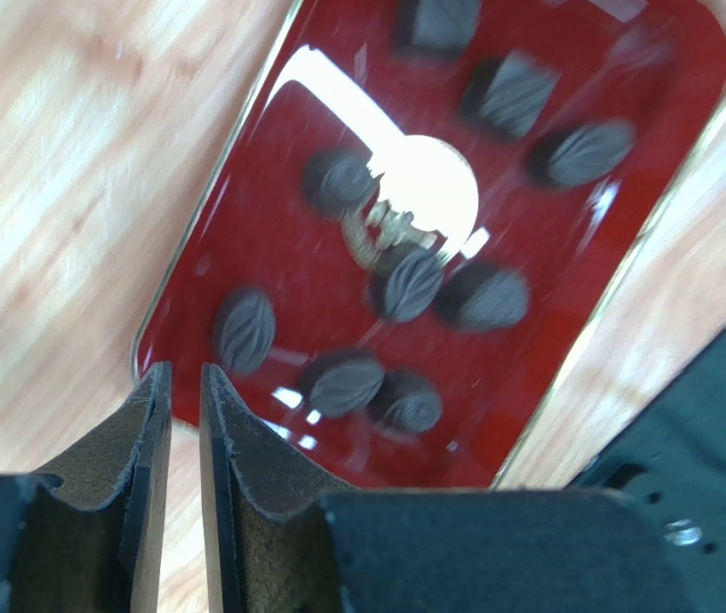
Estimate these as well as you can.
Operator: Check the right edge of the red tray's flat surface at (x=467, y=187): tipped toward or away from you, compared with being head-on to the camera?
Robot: Away
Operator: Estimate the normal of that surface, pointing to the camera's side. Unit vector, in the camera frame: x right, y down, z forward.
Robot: x=0.34, y=0.17, z=-0.93
